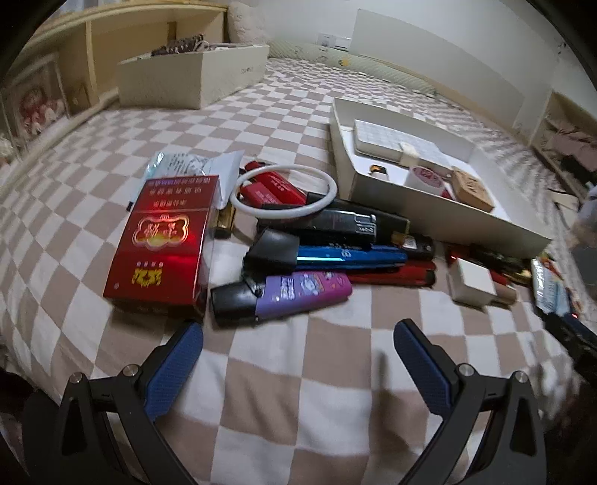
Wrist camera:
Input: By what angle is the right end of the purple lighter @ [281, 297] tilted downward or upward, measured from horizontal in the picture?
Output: 11 deg upward
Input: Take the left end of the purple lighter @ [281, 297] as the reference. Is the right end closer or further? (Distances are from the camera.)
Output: further
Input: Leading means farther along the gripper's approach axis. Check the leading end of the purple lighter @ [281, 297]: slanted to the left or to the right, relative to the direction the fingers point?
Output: to the right
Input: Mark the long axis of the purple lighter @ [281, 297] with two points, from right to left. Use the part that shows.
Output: [350, 281] and [212, 309]
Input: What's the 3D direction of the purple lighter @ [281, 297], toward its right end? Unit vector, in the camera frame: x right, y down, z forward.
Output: x=0.92, y=-0.12, z=0.37
